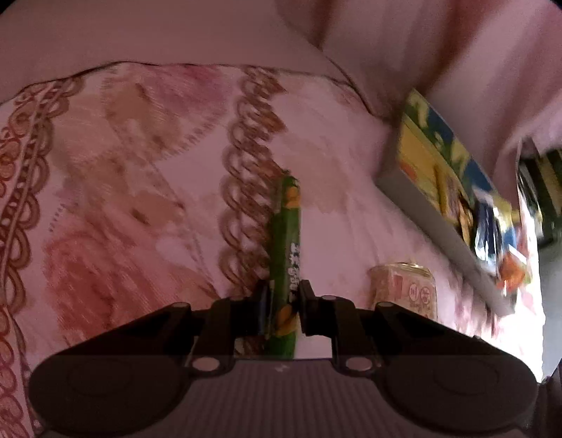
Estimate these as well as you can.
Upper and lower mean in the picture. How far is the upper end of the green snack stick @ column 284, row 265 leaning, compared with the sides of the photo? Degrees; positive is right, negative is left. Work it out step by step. Ends: upper column 289, row 172; lower column 280, row 357
Result: 3
